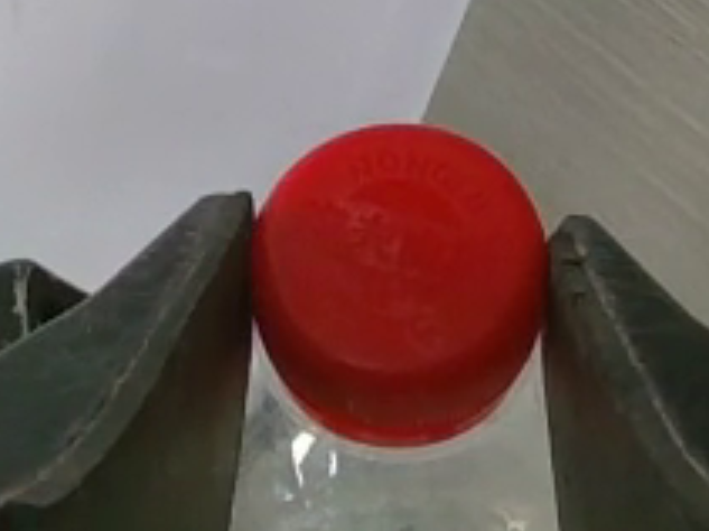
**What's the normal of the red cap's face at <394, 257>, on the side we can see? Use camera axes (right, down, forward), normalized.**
[-0.04, -0.43, -0.90]

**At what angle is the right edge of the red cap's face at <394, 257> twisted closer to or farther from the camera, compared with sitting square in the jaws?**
0°.

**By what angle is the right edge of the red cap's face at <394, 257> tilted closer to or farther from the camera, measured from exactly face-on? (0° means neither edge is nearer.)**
1° closer to the camera.

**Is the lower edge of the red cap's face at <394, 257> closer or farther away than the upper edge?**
Closer.

